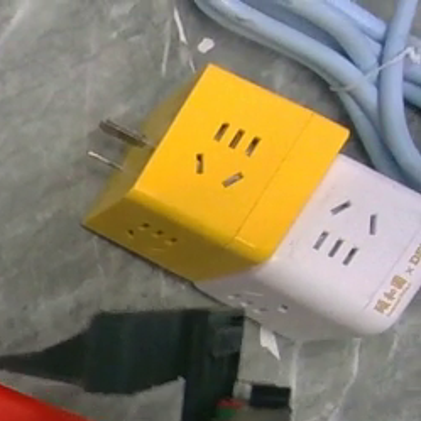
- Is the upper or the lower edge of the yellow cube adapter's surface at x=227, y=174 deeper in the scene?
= The upper edge.
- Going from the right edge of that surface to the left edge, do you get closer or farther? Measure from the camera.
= Closer.
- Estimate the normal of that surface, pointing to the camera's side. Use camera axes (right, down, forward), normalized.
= [0.44, -0.18, -0.88]
